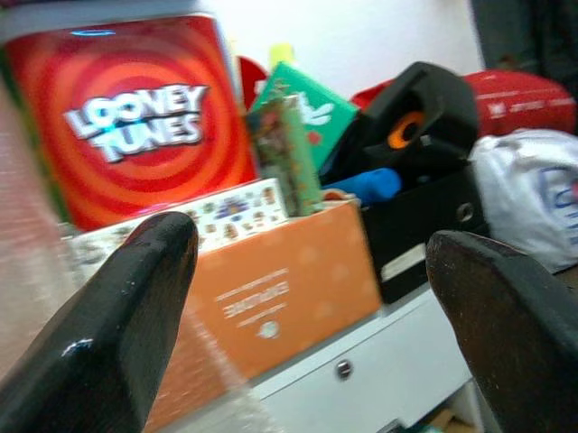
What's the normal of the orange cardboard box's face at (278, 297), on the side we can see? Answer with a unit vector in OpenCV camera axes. [0.42, 0.01, -0.91]
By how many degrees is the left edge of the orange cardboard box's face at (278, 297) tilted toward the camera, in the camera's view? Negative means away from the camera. 24
